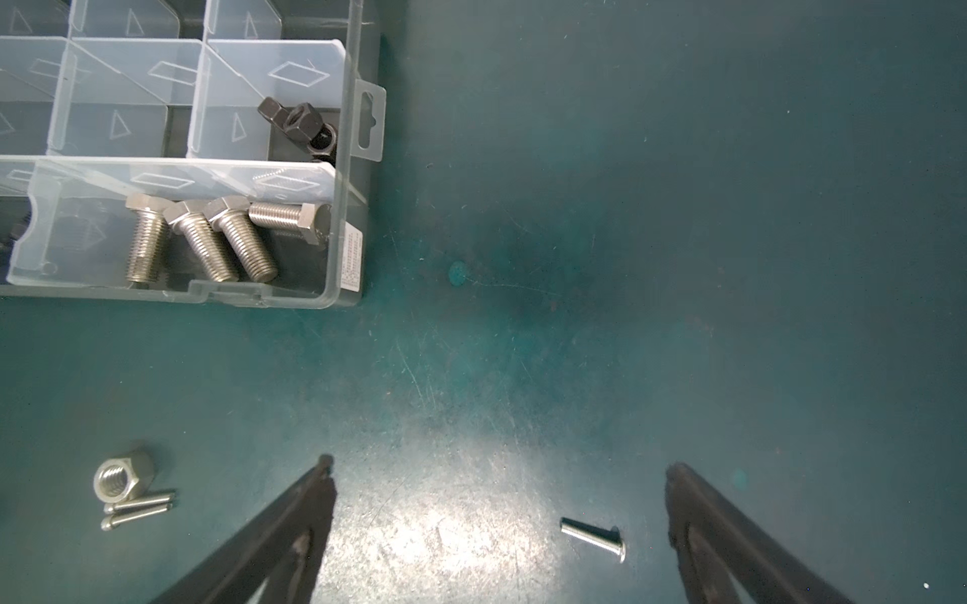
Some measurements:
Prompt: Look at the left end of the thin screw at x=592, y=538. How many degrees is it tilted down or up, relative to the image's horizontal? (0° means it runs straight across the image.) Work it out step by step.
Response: Ends: left x=560, y=525; right x=626, y=551
Result: up by 21°

